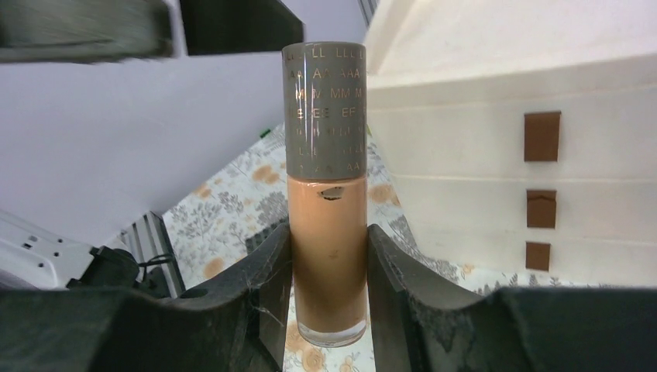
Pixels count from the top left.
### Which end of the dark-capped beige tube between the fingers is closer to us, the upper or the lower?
the upper end

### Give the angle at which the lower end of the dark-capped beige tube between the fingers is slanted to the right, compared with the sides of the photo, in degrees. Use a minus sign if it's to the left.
0

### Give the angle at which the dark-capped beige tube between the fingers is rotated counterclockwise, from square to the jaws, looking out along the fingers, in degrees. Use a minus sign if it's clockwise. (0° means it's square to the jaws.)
-1

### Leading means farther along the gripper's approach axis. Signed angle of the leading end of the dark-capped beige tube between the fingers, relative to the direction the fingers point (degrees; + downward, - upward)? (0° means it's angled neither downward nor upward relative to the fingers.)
-55

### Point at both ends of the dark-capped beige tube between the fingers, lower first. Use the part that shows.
column 327, row 346 and column 327, row 42

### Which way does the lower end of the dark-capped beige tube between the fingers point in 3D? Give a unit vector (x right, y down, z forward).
x=0.00, y=0.97, z=0.24

